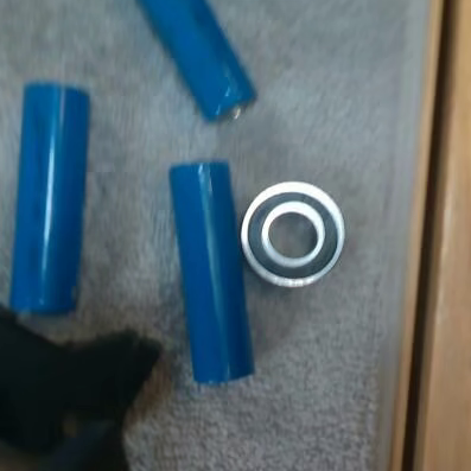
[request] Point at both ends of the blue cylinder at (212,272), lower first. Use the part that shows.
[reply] (227,381) and (196,163)
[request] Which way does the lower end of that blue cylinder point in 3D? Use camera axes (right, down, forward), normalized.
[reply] x=0.14, y=0.99, z=-0.04
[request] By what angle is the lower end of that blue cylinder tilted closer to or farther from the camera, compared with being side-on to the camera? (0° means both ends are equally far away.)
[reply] 0°
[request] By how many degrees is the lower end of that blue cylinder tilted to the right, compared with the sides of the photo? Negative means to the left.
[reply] 8
